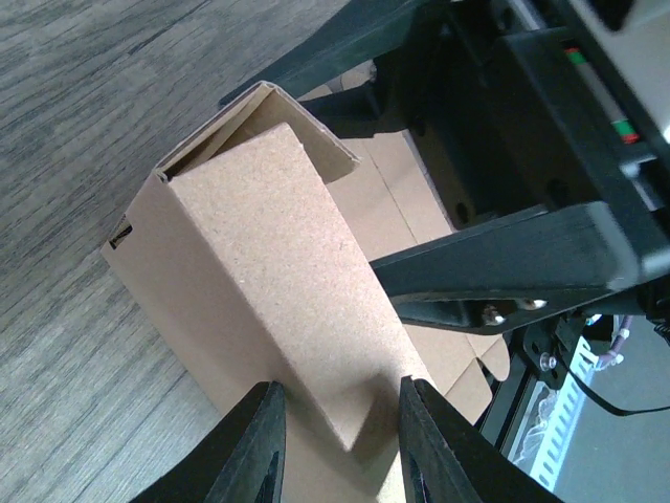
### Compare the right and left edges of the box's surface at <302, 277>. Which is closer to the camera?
Left.

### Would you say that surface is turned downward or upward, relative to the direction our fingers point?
Up.

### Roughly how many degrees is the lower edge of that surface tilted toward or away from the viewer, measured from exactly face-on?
1° toward.

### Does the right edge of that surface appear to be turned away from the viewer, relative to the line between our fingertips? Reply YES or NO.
YES

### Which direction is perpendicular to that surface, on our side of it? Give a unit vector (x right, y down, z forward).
(0.49, -0.07, -0.87)

